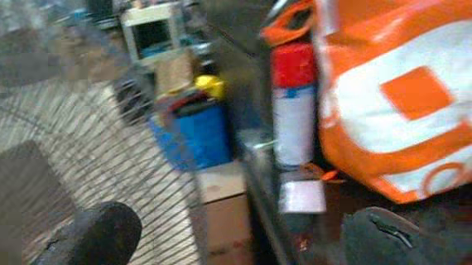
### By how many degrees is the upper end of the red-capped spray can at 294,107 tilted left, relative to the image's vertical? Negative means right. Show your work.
Ends: upper 295,43; lower 293,167
Result: -1

